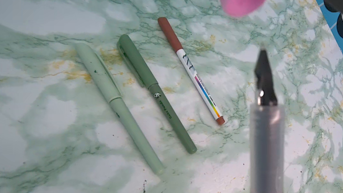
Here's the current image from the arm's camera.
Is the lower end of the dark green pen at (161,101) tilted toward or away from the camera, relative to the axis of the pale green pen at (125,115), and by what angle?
0 degrees
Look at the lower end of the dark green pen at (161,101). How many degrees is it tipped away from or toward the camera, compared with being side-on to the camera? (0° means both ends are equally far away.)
20 degrees toward the camera
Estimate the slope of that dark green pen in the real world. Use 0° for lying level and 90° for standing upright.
1 degree
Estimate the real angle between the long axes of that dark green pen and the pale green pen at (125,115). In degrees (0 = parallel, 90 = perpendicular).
3 degrees
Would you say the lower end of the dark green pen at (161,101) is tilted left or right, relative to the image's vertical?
right
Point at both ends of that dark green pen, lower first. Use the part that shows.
(194,152) and (119,36)
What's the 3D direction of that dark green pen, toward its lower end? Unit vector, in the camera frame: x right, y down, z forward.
x=0.51, y=0.80, z=-0.31
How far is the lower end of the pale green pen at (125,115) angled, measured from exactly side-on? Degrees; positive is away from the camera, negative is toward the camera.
-20
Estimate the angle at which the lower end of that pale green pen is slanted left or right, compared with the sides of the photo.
31 degrees right
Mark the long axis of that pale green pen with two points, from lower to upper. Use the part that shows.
(160,173) and (80,42)
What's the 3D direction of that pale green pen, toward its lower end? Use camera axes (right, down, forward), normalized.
x=0.47, y=0.83, z=-0.31
